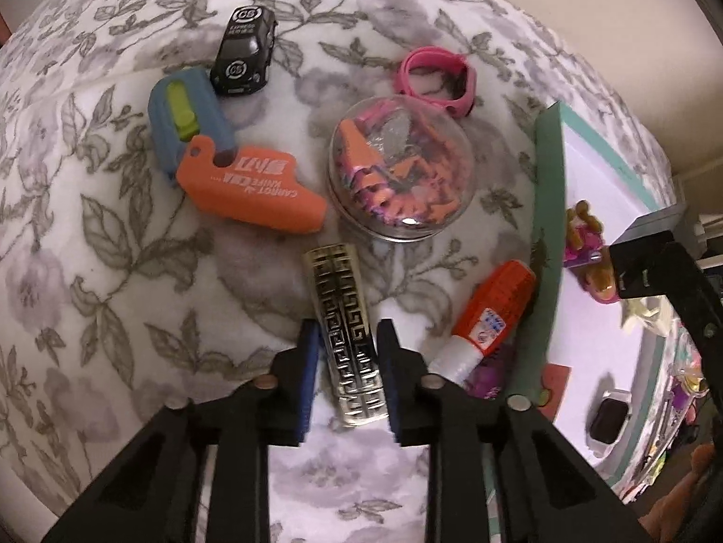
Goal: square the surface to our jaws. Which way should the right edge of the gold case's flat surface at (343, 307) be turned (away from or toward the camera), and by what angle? turn it toward the camera by 6°
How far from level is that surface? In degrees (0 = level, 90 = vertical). 2°
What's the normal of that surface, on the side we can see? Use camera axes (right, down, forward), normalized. x=0.17, y=-0.11, z=-0.98
